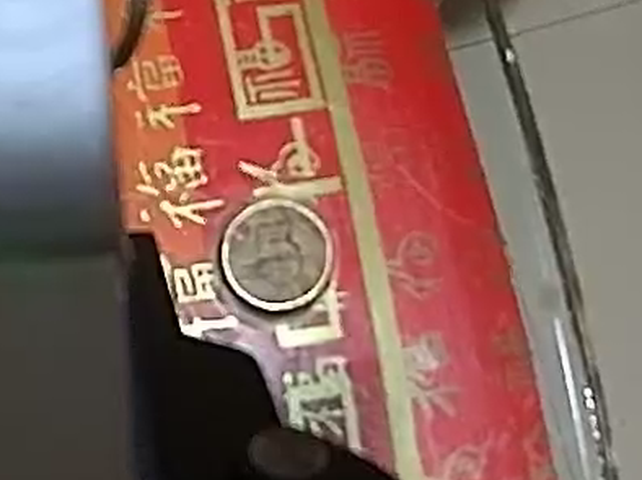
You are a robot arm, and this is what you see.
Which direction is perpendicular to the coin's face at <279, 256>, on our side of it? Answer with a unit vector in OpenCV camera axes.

(0.18, -0.27, -0.95)

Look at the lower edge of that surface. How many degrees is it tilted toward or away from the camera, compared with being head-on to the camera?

15° toward

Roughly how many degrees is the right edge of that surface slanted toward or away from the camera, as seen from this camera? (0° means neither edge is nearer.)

8° away

